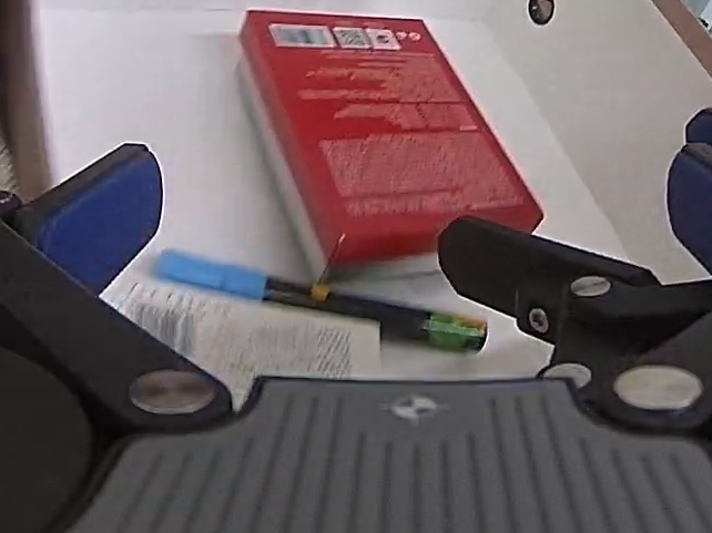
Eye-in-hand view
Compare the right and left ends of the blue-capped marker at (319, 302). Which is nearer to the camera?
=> the left end
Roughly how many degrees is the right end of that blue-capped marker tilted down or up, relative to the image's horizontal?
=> down by 14 deg
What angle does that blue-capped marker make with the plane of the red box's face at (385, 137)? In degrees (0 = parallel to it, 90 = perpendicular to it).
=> 4 deg
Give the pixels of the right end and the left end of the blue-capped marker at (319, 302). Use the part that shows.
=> (487, 337) and (154, 256)
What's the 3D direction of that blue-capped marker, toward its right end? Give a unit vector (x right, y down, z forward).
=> x=0.93, y=0.23, z=0.28
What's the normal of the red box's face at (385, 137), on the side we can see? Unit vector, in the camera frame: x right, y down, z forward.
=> x=0.31, y=-0.57, z=-0.76
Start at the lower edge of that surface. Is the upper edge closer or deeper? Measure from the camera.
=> deeper
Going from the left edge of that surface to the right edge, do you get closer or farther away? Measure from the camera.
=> farther away
